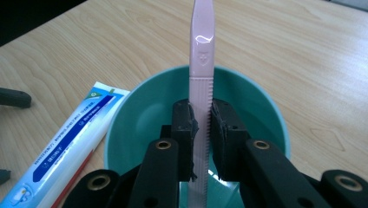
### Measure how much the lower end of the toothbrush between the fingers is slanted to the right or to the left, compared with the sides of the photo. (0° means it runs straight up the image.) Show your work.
Ends: lower (200, 207); upper (203, 0)
Result: 1° to the left.

